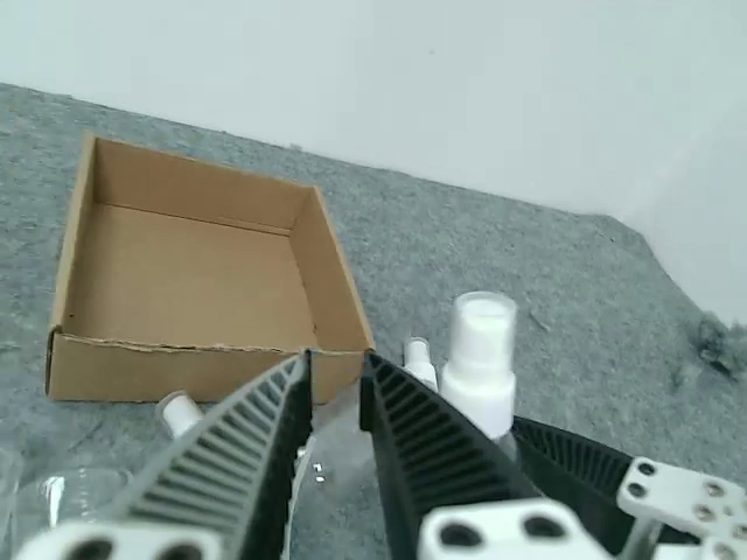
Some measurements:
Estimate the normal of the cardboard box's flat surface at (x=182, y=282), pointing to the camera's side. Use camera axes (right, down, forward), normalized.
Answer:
x=0.39, y=-0.68, z=-0.62
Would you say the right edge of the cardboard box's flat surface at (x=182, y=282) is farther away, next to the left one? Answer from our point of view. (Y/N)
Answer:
Y
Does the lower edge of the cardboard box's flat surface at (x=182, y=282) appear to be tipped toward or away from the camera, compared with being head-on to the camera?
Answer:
toward
